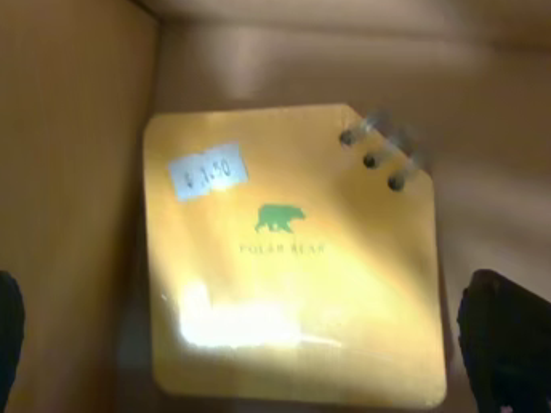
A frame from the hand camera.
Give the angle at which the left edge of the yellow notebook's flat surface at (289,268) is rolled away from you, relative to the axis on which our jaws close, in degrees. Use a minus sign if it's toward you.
10
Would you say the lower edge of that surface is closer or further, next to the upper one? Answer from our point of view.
Further.
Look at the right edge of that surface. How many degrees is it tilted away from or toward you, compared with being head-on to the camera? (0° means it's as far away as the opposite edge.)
5 deg toward me.
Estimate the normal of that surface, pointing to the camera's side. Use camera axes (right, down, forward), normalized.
(-0.11, 0.10, -0.99)
